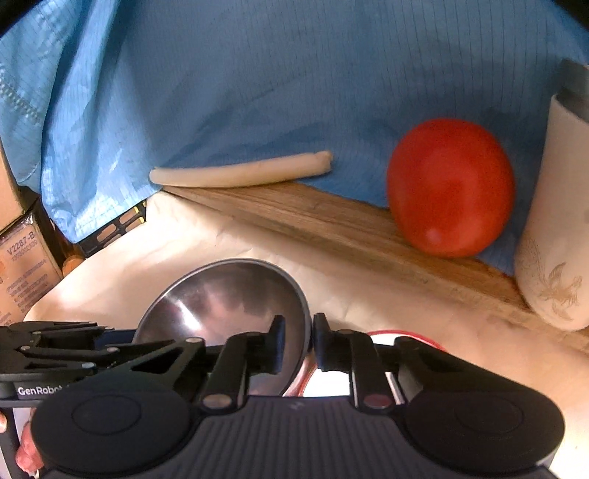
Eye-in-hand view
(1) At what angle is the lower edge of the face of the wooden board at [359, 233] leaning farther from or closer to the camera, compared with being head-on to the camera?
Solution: 46° closer.
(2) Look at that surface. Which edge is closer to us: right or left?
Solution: Right.
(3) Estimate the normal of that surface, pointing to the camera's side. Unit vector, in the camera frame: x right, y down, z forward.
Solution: (-0.28, -0.70, -0.65)
